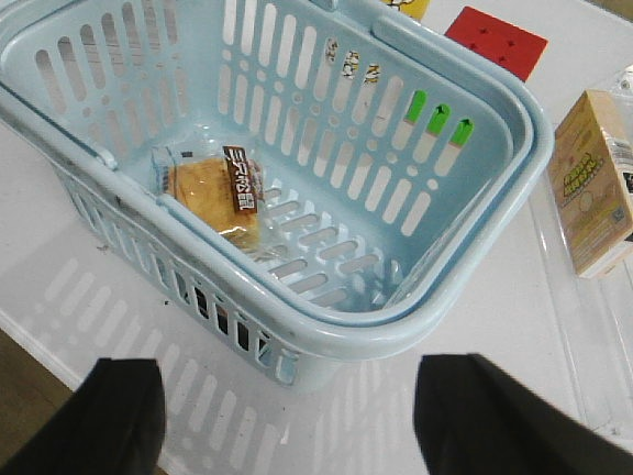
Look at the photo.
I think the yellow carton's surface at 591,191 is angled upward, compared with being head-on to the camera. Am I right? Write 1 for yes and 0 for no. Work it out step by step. Normal (right, down, forward): x=-0.99, y=-0.10, z=-0.13
Result: 1
